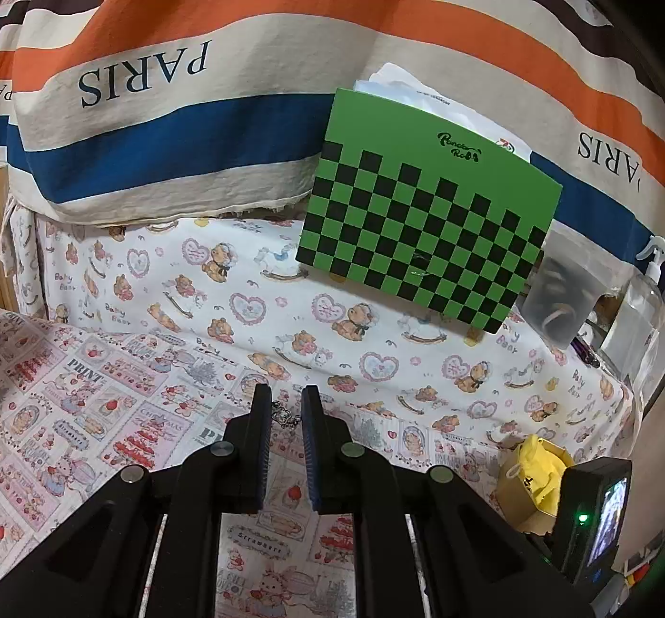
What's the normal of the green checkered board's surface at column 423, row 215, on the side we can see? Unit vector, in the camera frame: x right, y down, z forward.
(-0.16, 0.48, -0.86)
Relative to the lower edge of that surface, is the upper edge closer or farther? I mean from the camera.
closer
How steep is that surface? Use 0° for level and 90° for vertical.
87 degrees
